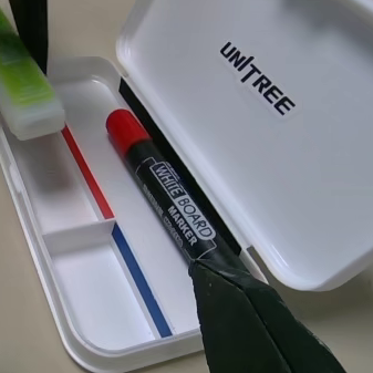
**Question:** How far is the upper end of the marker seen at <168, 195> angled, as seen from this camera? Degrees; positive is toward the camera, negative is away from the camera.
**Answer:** -35

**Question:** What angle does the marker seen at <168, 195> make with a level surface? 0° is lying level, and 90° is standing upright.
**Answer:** 1 deg

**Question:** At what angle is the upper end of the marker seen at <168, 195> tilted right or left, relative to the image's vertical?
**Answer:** 35 deg left

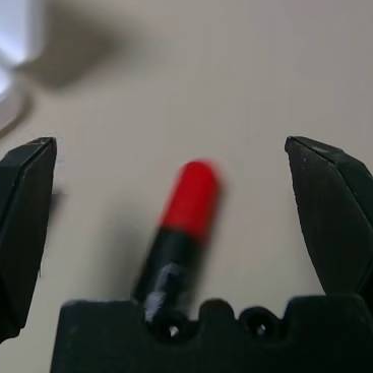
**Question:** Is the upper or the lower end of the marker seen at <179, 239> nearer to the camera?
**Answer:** lower

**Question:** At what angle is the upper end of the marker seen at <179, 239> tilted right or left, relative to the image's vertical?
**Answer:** 23 deg right

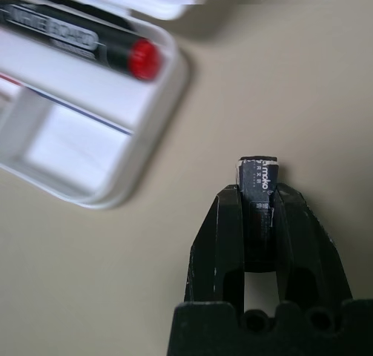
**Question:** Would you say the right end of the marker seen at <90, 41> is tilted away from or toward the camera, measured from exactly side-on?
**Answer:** toward

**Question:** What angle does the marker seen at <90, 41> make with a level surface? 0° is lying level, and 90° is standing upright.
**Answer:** 1 deg

